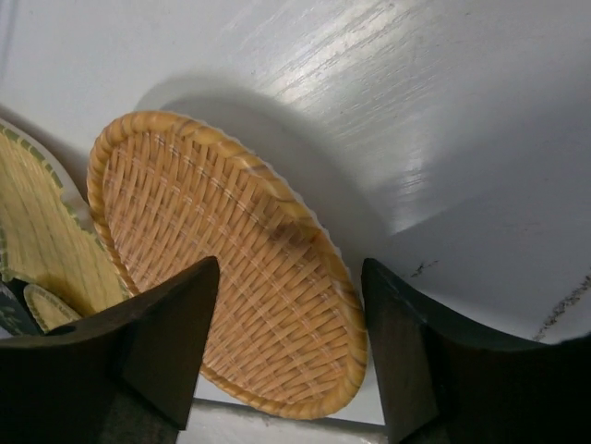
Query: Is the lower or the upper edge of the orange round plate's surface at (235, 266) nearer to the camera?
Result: Upper
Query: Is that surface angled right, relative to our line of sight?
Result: No
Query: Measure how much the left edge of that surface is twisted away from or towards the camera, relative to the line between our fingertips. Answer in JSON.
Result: {"direction": "away", "degrees": 29}
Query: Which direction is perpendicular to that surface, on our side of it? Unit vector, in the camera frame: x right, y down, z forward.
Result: x=-0.51, y=0.49, z=-0.70
